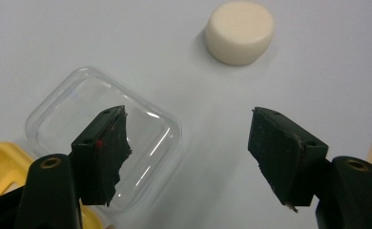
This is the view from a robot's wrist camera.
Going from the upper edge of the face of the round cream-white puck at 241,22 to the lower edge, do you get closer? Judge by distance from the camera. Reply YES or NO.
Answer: YES
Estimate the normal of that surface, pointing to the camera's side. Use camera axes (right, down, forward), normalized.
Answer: x=0.02, y=-0.38, z=-0.93
